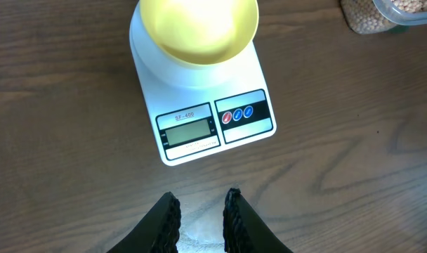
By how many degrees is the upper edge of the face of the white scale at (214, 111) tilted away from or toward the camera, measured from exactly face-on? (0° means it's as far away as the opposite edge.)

4 deg away

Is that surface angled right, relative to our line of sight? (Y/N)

Y

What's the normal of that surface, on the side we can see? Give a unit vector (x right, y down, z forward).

[0.23, -0.01, -0.97]

